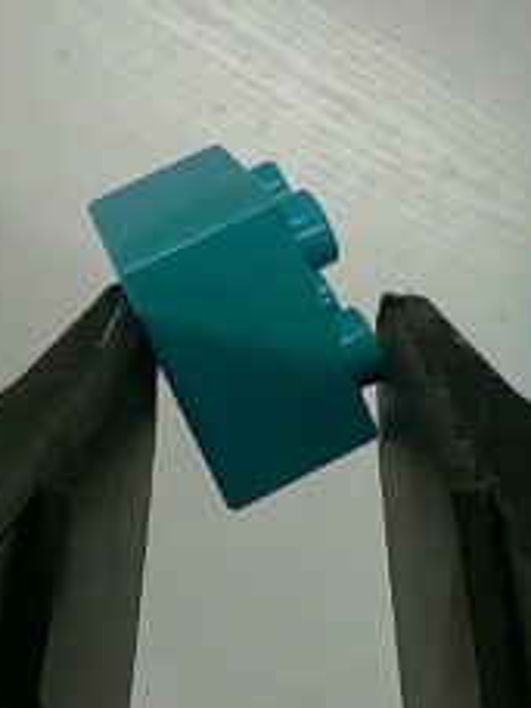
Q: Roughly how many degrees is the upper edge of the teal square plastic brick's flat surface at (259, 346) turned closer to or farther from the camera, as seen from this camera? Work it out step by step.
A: Normal (right, down, forward): (0.19, 0.43, -0.88)
Result: 25° closer
